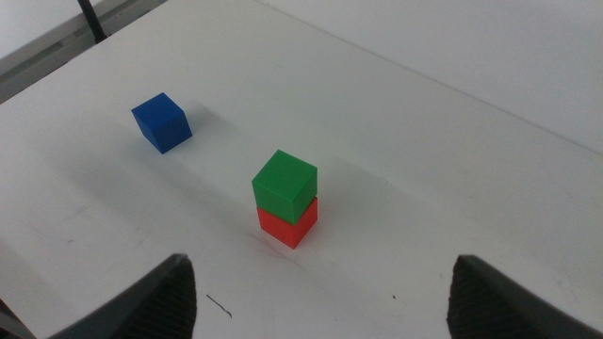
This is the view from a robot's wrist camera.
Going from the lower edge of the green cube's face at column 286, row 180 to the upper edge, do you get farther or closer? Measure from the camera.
farther
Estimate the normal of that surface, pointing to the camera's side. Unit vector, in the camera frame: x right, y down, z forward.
x=-0.03, y=-0.55, z=-0.83
